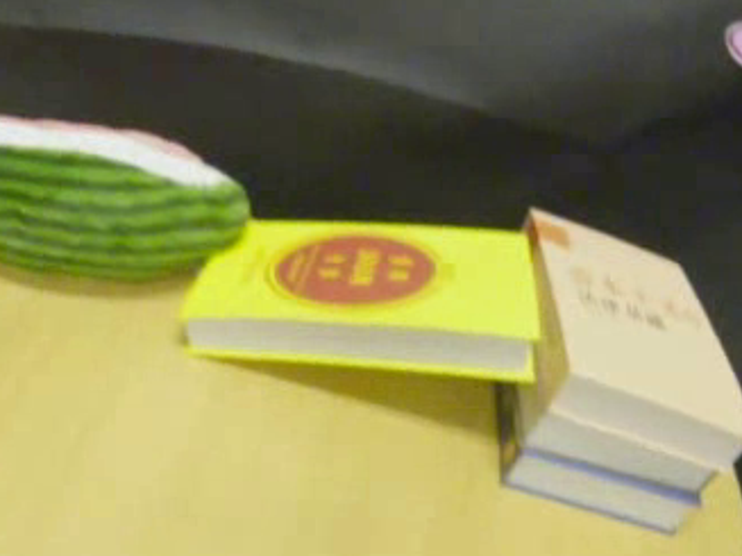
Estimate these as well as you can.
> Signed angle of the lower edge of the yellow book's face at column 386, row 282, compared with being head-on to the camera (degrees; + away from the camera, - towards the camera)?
-57
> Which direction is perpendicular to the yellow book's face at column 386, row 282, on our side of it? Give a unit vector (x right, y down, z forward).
(-0.05, -0.84, -0.54)
